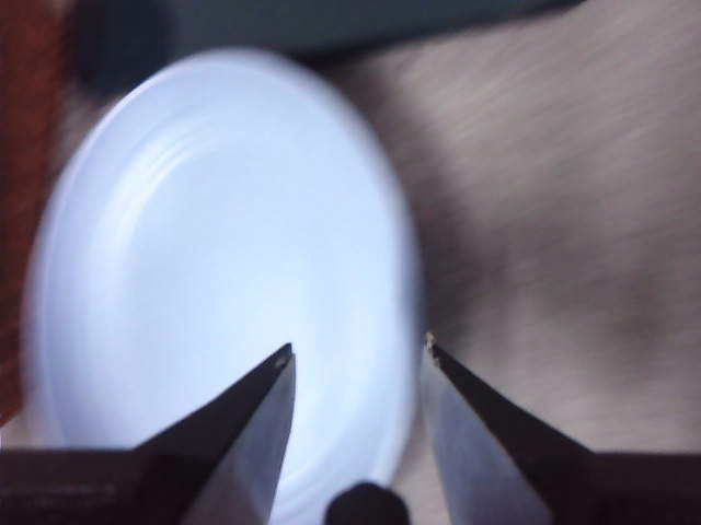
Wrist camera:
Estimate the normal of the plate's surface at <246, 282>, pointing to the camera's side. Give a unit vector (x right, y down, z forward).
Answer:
[-0.49, -0.01, -0.87]
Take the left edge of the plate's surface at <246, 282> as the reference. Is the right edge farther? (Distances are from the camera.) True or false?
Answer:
False.
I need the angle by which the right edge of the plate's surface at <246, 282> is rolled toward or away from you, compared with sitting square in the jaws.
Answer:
29 degrees toward me.
